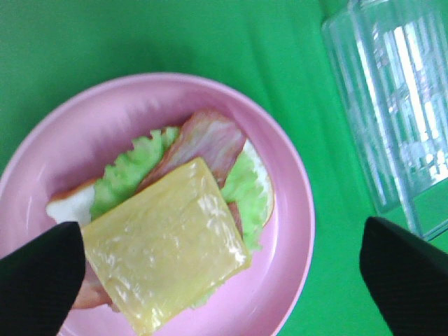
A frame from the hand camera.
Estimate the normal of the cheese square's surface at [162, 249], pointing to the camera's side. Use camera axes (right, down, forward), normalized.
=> [0.32, 0.17, -0.93]
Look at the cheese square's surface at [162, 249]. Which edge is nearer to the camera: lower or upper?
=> the upper edge
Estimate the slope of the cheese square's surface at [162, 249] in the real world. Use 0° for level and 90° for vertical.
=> 3 degrees
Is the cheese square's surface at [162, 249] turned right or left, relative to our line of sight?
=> right
